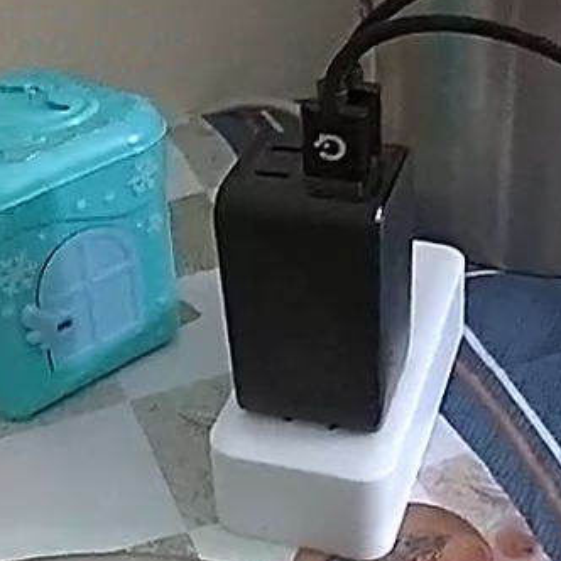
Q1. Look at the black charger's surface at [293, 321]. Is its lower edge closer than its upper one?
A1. no

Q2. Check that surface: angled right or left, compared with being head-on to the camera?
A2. left

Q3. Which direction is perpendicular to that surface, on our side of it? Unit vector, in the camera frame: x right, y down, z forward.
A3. x=-0.25, y=0.55, z=-0.80

